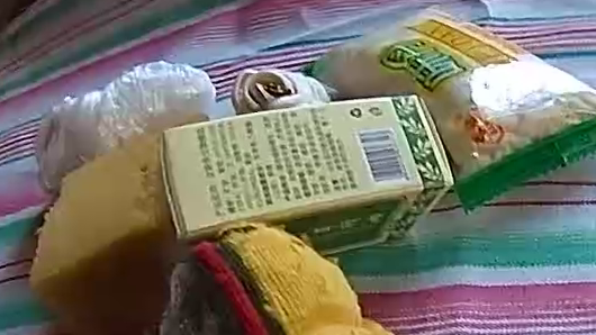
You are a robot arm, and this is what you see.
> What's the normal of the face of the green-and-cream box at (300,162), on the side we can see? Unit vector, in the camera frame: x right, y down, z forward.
(0.20, -0.54, -0.82)
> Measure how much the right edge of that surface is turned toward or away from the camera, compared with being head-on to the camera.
away from the camera by 14°
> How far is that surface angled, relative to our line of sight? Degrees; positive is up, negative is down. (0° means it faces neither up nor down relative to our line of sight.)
34
